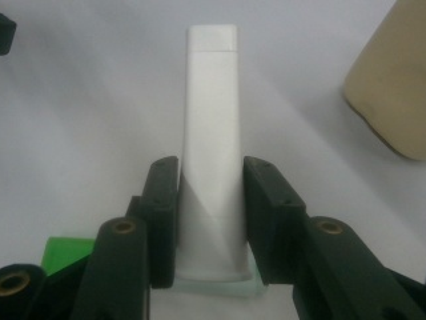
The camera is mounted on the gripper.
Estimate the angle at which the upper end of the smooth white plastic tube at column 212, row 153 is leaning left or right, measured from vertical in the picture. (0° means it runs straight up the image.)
1° left
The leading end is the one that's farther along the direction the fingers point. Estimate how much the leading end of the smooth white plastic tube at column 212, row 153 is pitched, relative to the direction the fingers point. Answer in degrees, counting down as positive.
-57
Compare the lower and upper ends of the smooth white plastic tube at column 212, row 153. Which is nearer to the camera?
Lower
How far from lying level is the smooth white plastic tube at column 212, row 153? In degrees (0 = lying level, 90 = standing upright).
12°
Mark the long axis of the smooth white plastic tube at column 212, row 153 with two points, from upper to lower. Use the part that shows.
column 210, row 25 and column 213, row 280
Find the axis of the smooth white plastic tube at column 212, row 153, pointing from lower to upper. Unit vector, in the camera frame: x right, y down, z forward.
x=-0.01, y=-0.97, z=0.26
